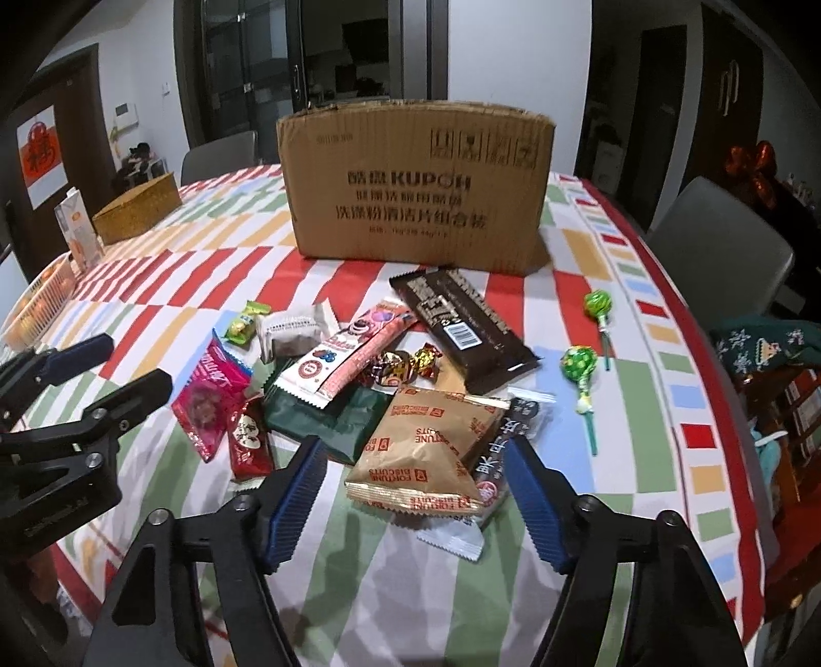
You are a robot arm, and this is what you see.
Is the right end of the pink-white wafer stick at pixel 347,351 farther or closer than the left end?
Farther.
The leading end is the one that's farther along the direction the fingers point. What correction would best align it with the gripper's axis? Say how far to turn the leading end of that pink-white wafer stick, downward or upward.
Turn it down by 22°.
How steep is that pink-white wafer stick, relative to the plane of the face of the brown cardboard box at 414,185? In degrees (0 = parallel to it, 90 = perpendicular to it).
69°.
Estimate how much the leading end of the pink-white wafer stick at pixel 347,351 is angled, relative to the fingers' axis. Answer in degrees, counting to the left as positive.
-29
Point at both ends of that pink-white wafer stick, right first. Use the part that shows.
405,302 and 291,402
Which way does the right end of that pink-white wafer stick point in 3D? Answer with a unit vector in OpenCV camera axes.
x=0.47, y=-0.48, z=0.74
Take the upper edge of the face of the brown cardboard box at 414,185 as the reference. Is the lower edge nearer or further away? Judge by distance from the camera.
Further away.
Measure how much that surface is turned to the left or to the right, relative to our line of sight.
Left by 11°.
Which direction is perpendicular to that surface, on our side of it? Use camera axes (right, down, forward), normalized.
x=-0.19, y=0.71, z=-0.67
